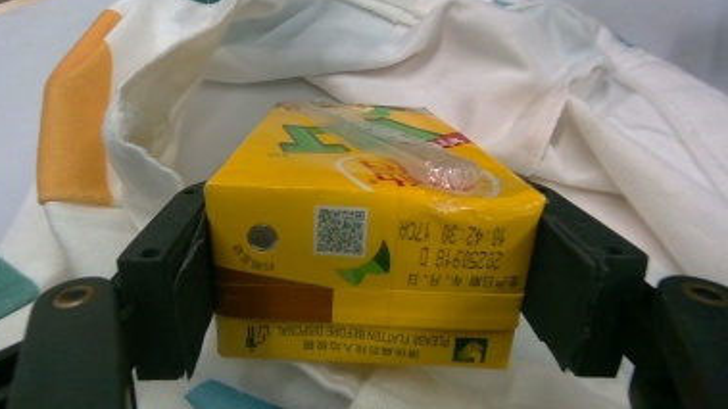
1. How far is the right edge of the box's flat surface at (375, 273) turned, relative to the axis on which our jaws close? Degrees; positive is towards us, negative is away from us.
4
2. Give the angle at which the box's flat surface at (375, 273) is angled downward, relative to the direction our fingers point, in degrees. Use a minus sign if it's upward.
-2
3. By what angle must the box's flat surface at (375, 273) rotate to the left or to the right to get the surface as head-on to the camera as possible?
turn it 3 degrees left
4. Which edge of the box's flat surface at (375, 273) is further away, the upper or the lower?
lower
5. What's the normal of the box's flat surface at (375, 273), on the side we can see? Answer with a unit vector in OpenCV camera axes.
(0.03, 0.33, -0.95)
